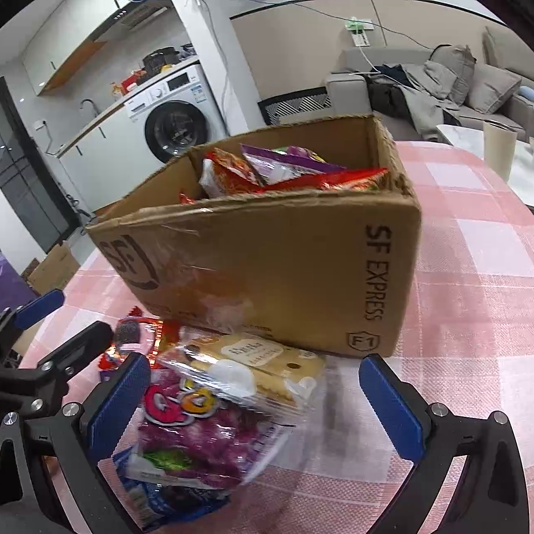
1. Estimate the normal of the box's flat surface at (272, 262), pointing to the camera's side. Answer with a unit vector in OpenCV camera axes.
[-0.34, 0.69, -0.64]
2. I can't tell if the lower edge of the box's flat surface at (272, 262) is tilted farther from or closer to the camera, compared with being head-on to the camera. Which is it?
Farther from the camera.
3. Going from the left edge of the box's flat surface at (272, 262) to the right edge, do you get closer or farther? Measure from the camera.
Closer.
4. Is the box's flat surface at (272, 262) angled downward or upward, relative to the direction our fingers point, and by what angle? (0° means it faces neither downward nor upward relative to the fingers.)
38° downward.
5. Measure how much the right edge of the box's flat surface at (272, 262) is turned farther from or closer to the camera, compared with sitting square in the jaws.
22° closer to the camera.
